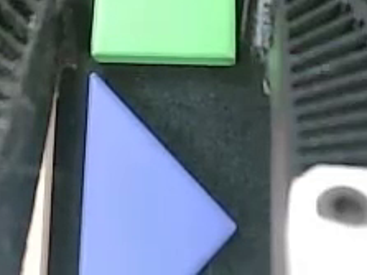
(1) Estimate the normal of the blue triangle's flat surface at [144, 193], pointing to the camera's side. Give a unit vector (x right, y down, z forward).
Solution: [-0.06, -0.08, -0.99]
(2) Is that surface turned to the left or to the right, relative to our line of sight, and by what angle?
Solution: To the left by 6 degrees
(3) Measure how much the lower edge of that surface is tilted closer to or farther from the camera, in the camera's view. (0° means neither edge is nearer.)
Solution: Closer to the camera by 1 degree
